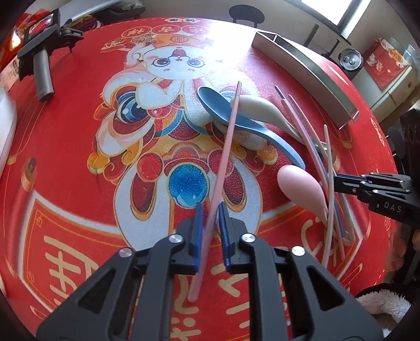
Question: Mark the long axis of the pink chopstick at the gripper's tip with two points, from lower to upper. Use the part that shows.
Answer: <192, 302> and <239, 81>

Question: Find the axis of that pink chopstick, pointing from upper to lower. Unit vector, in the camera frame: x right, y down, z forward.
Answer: (-0.21, 0.93, -0.30)

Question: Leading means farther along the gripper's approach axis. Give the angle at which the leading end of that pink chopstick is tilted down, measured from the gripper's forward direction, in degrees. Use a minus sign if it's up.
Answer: -56

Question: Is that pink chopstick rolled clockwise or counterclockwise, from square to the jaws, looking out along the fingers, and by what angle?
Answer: Clockwise by 15°

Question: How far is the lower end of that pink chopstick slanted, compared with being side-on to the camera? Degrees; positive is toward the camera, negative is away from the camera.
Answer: 18

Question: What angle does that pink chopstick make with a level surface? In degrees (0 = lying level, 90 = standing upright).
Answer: 6°

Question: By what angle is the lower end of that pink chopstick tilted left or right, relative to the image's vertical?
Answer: Left by 12°

